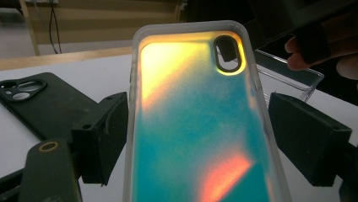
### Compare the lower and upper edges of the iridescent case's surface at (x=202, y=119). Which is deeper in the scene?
The upper edge.

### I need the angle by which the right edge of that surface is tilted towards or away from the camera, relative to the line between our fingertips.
3 degrees towards the camera.

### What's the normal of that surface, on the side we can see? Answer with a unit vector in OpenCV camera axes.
[-0.06, -0.36, -0.93]

